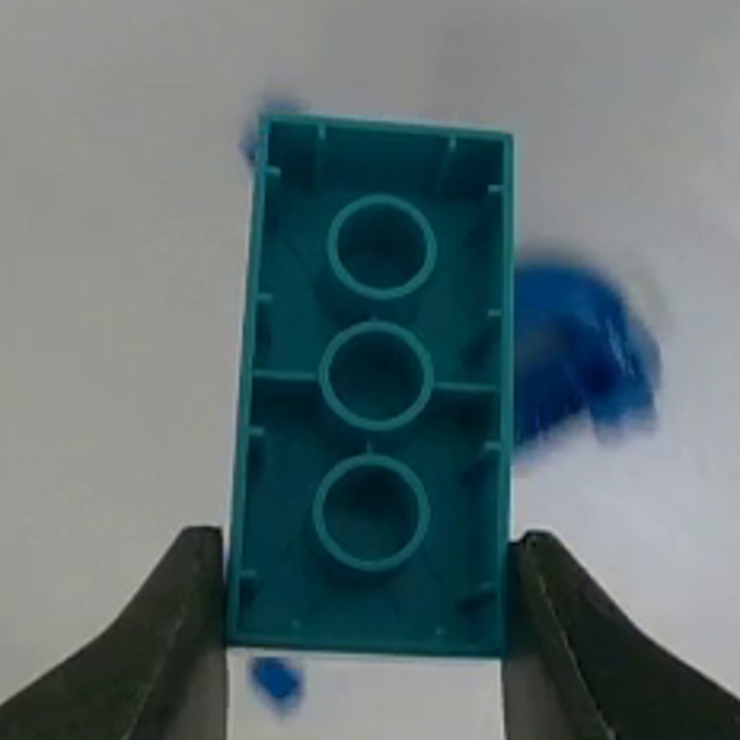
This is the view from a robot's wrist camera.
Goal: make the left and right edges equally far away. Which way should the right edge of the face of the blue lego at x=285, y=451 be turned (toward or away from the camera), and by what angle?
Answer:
0°
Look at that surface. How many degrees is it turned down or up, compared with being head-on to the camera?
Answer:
14° up
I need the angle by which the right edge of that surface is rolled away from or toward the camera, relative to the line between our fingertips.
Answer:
4° away from the camera
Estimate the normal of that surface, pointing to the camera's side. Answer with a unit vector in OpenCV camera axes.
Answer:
[0.06, -0.31, -0.95]
